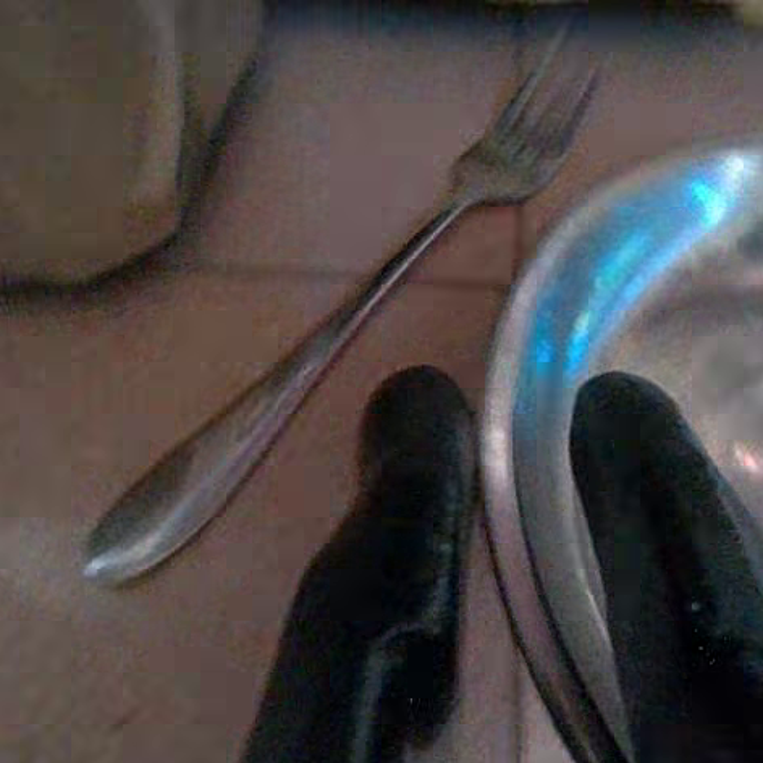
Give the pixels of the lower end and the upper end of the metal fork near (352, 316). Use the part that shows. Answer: (98, 585) and (592, 66)
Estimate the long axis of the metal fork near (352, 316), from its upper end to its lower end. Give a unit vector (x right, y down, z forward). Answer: x=-0.59, y=0.70, z=-0.39
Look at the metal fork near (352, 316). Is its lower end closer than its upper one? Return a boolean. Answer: True
